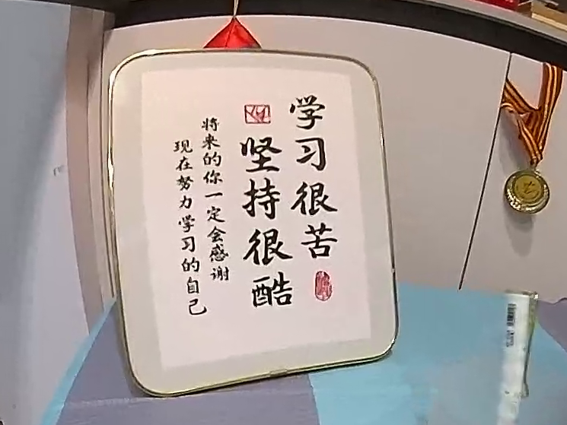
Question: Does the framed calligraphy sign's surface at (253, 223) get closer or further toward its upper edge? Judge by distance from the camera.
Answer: further

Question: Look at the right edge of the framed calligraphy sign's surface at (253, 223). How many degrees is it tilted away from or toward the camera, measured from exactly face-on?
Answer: 14° away

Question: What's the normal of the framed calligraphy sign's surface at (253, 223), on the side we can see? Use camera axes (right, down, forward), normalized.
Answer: [0.30, -0.20, -0.93]

